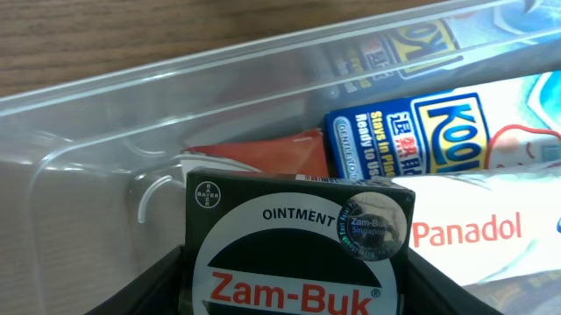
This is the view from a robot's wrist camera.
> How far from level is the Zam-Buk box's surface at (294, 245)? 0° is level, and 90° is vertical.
13°
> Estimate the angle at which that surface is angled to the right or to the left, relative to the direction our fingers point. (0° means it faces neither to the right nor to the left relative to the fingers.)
5° left
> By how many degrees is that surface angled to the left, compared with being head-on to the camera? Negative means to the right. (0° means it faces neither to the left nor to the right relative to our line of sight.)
3
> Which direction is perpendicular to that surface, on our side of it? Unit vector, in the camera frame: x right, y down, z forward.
x=-0.09, y=0.00, z=-1.00
